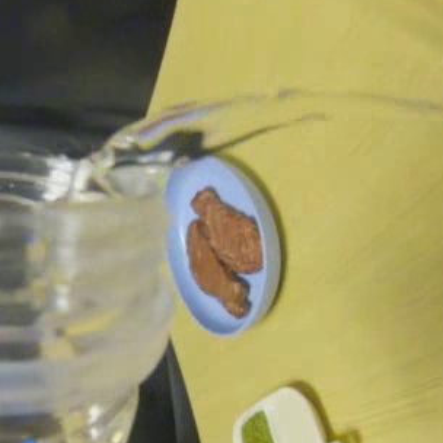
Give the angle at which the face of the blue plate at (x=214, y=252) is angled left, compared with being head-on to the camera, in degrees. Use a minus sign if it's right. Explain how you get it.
Normal (right, down, forward): x=-0.83, y=0.04, z=-0.56
Result: 57

